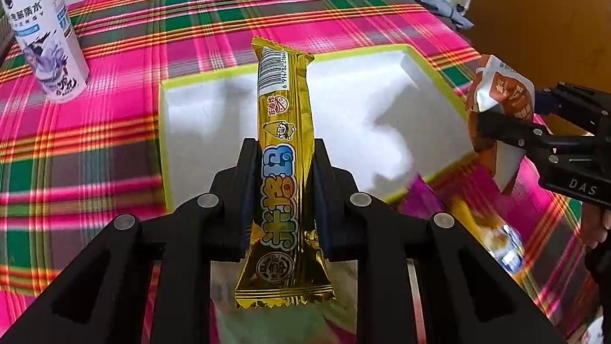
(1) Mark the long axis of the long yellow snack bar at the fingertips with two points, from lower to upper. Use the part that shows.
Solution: (x=286, y=309) and (x=282, y=36)
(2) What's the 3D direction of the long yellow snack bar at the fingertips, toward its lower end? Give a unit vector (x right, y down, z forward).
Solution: (0.05, 0.94, -0.33)
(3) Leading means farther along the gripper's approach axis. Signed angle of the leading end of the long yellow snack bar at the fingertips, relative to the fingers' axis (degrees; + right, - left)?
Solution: 0
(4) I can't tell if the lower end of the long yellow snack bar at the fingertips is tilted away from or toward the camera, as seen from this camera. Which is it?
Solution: Toward
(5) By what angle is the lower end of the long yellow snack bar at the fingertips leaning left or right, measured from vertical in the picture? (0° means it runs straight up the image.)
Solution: Right by 1 degree
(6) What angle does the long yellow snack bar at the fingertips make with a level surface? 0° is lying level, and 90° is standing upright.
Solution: 8 degrees
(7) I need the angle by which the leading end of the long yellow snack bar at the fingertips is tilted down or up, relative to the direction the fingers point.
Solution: Up by 36 degrees
